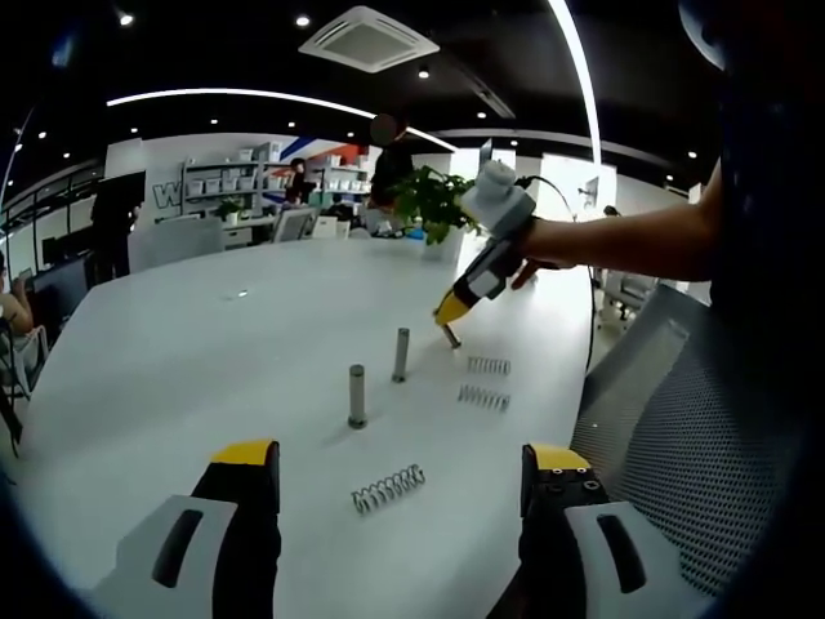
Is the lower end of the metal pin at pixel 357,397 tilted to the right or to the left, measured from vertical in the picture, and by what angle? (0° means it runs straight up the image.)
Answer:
1° right
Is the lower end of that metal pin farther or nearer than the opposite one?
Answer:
Farther
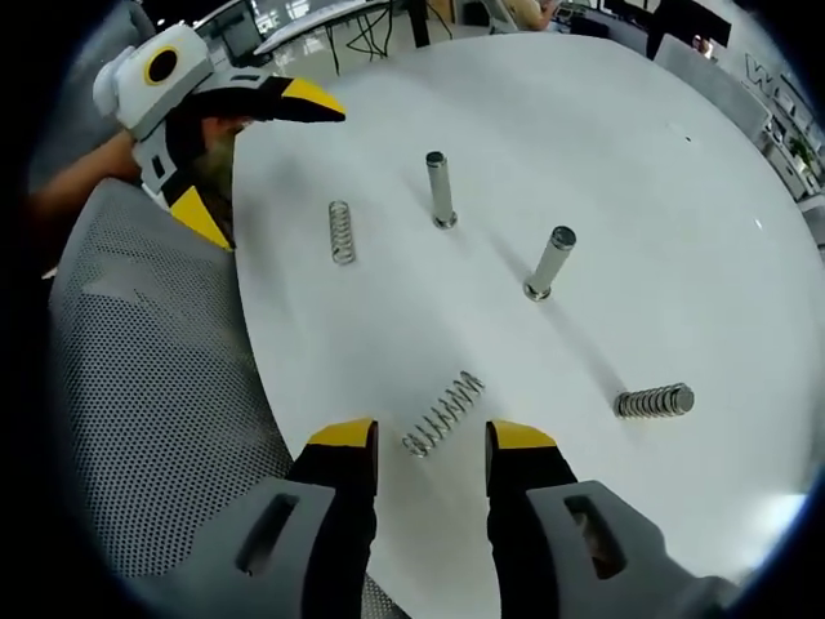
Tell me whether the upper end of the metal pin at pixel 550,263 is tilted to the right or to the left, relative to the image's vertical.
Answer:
Right
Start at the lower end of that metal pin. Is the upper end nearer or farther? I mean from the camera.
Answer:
Nearer
